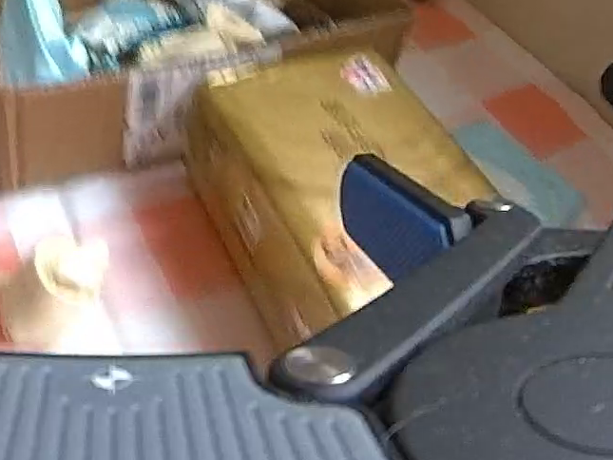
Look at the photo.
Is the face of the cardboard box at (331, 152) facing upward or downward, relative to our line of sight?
Up
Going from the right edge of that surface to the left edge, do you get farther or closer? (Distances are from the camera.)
Closer
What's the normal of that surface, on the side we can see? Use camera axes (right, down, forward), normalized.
x=0.23, y=-0.61, z=-0.76
